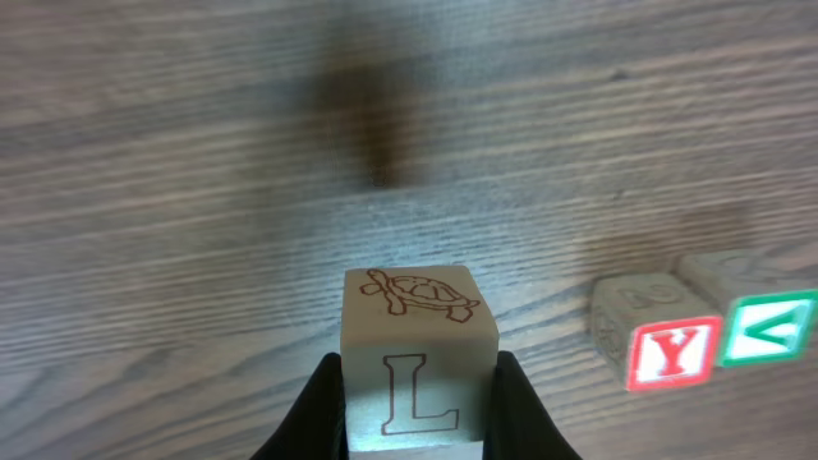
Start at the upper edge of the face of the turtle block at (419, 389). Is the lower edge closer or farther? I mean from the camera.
farther

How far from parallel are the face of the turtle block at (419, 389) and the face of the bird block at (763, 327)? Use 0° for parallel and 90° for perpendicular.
3 degrees

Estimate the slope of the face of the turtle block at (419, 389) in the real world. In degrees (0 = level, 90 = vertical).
4 degrees

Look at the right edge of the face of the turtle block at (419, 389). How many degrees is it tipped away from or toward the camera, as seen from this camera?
away by 5 degrees

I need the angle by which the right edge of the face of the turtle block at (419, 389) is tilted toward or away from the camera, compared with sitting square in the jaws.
away by 3 degrees

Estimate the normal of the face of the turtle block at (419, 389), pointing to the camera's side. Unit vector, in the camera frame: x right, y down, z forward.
(0.05, 0.35, -0.93)

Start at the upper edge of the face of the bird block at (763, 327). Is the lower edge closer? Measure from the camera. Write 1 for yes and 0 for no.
0

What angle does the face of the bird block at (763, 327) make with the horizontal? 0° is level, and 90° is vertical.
0 degrees

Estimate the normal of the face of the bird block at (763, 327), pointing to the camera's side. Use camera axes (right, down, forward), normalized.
(0.05, 0.41, -0.91)

